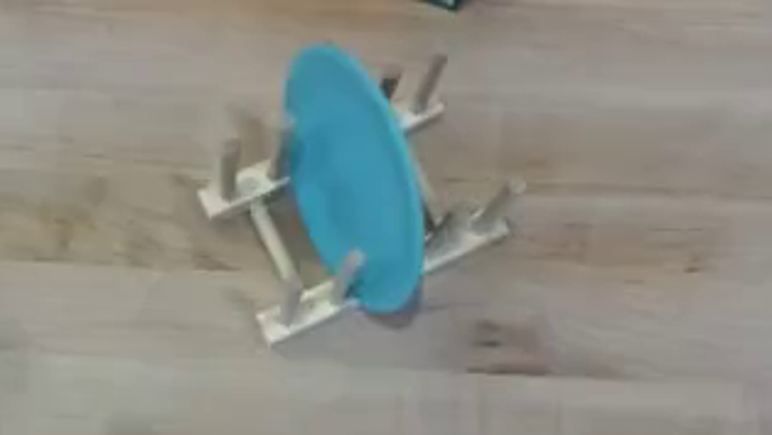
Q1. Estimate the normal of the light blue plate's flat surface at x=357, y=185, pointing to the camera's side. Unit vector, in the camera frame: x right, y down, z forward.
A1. x=-0.86, y=0.27, z=-0.43

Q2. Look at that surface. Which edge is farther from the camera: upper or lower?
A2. Lower.

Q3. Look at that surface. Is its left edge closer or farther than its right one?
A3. Farther.

